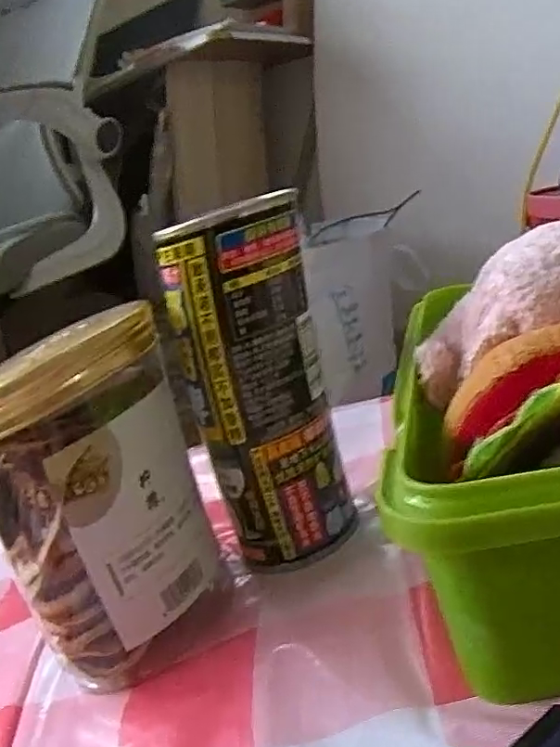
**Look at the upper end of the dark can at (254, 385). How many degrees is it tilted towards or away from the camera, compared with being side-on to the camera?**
16° towards

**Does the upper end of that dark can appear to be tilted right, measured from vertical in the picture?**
no

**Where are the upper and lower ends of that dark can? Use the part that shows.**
(225, 205) and (304, 562)

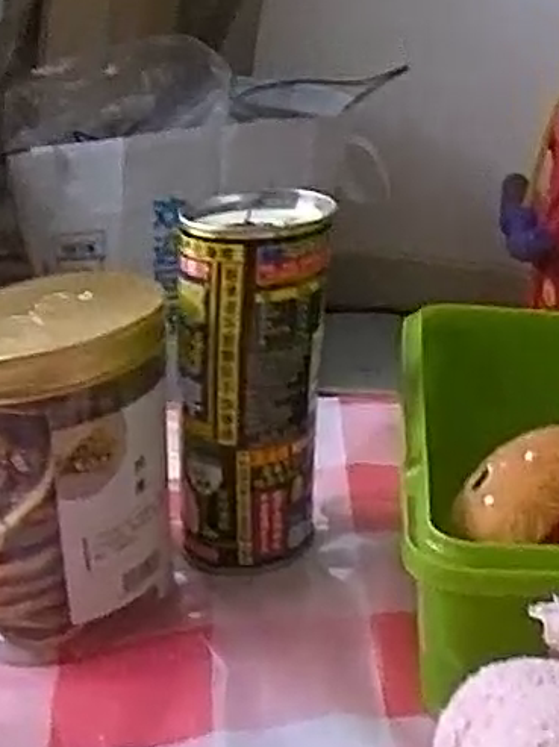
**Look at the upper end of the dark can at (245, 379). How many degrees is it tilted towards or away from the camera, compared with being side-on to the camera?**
23° towards

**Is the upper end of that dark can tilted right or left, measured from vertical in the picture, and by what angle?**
1° right

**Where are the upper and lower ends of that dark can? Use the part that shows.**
(253, 191) and (249, 568)

